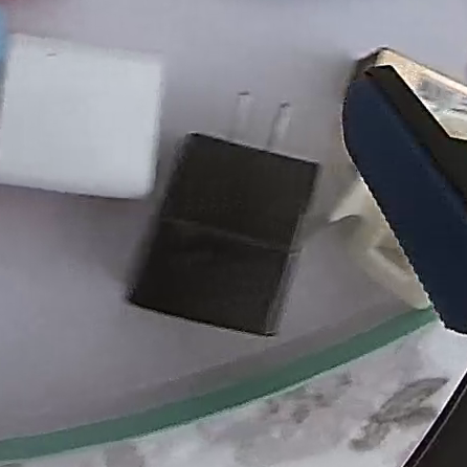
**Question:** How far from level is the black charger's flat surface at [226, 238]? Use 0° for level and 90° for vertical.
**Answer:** 3 deg.

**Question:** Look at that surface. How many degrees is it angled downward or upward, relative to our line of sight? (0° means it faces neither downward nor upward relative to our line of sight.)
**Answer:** 5 deg down.

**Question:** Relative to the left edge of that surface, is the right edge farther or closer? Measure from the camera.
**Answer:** Farther.

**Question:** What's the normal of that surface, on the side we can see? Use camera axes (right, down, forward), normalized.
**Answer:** [0.19, 0.08, -0.98]

